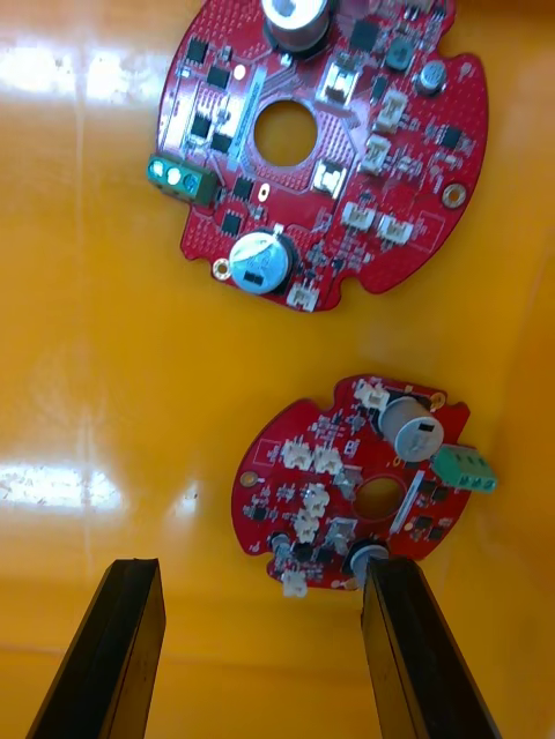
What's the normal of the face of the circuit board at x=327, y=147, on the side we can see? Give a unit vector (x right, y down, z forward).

[-0.13, 0.29, -0.95]

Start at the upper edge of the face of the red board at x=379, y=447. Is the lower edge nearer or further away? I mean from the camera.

Further away.

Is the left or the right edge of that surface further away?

Right.

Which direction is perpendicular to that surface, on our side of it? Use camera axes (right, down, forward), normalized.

[0.16, 0.39, -0.90]

